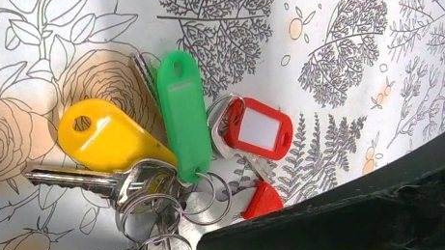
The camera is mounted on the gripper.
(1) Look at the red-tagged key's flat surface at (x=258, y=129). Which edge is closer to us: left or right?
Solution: left
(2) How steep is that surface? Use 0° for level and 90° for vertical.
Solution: 5 degrees
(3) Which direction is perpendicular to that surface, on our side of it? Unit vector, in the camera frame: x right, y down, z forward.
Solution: x=0.75, y=0.06, z=-0.65
